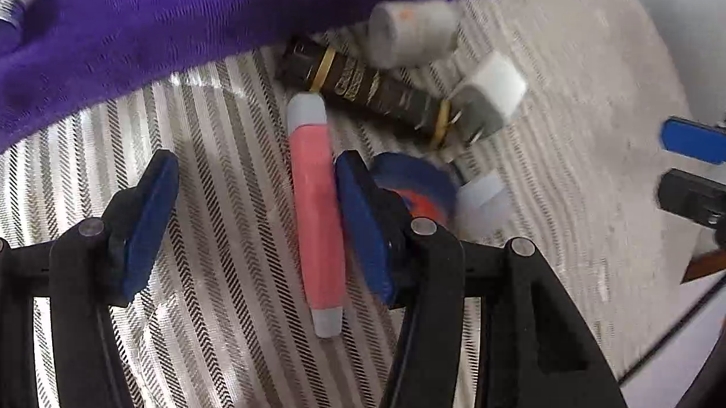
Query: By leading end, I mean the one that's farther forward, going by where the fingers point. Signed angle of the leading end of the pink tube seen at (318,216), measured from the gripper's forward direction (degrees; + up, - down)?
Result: 48
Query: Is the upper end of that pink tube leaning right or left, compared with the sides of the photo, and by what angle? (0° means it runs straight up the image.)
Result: 6 deg left
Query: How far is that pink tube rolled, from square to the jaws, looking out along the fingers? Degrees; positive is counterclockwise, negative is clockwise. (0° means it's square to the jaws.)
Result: 6
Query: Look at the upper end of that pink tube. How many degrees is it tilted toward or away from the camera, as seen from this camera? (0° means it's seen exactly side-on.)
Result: 2 deg away
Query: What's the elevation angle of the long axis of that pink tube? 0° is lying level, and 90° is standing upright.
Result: 2 deg
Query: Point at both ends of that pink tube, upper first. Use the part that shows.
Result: (303,93) and (328,337)
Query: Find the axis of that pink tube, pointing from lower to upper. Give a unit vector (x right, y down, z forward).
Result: [-0.15, -0.99, 0.05]
